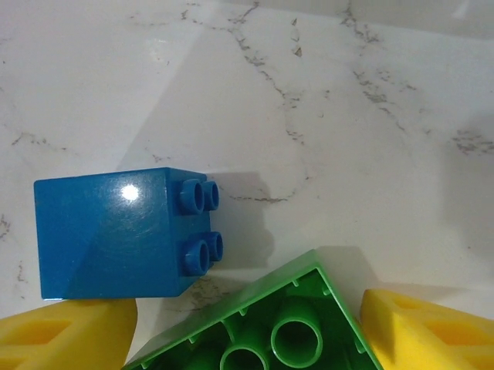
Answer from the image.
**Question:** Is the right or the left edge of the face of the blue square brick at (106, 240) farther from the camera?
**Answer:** the left edge

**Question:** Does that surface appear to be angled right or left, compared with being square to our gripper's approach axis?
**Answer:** left

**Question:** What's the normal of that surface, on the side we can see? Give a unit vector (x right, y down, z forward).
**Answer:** x=-0.17, y=-0.02, z=-0.99

